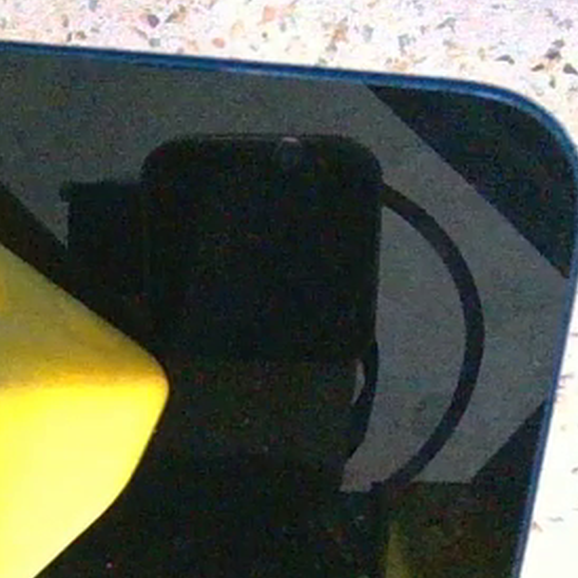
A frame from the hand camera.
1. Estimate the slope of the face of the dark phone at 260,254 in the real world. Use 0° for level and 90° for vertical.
12 deg
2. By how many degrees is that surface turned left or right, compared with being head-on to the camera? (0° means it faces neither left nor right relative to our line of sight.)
right by 3 deg
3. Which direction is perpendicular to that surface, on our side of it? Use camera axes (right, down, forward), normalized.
[0.09, 0.01, -1.00]
